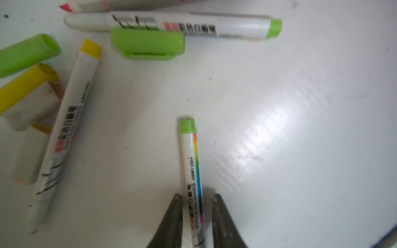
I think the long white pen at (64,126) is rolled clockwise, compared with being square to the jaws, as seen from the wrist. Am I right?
yes
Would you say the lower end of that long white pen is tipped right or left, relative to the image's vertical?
left
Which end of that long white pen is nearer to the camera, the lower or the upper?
the upper end
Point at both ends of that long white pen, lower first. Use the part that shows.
(29,234) and (92,41)
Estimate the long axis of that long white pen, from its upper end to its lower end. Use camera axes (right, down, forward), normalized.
x=-0.42, y=0.90, z=0.11
